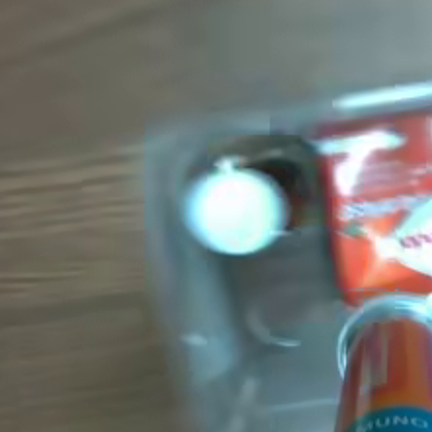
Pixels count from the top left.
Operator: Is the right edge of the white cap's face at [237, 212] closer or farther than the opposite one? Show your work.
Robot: Normal (right, down, forward): (-0.19, 0.17, -0.97)
Result: closer
